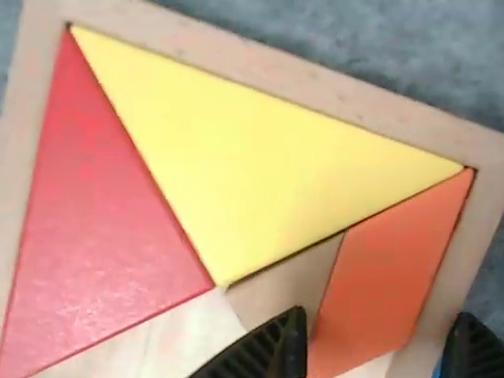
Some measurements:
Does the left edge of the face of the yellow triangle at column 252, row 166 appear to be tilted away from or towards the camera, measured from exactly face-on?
Away
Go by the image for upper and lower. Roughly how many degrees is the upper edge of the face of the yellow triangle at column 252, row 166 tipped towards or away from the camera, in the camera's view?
Towards by 5°
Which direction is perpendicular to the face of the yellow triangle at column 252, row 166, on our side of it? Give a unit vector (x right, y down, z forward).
[-0.16, 0.14, -0.98]
